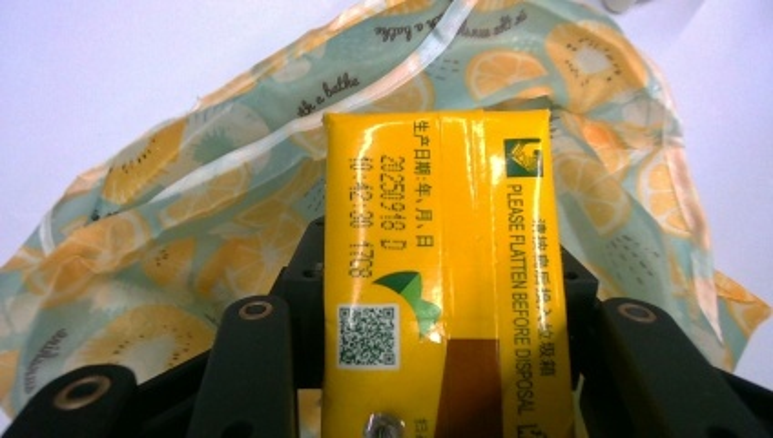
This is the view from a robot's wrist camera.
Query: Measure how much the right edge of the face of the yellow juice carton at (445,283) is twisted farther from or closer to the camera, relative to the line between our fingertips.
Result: farther by 1 degree
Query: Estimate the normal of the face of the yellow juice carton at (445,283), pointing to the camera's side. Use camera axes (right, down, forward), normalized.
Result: [0.01, -0.18, -0.98]
